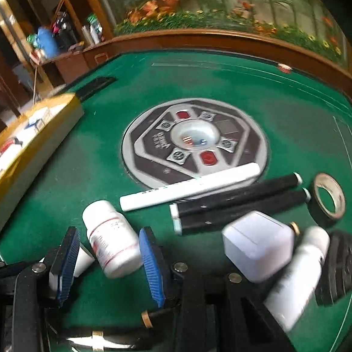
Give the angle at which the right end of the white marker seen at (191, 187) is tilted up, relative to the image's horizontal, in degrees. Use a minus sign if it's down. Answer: 15
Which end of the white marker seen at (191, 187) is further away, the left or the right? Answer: The right end
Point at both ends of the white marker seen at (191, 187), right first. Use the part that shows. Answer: (260, 167) and (120, 205)
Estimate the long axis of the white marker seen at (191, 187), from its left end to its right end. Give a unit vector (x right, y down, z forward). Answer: [0.96, -0.25, 0.13]
